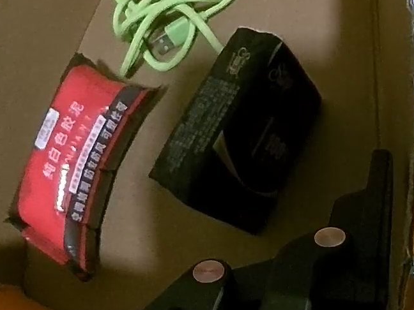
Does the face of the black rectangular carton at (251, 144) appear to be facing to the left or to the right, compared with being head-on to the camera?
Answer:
To the right.
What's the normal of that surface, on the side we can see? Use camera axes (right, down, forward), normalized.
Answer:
x=0.64, y=0.33, z=-0.70
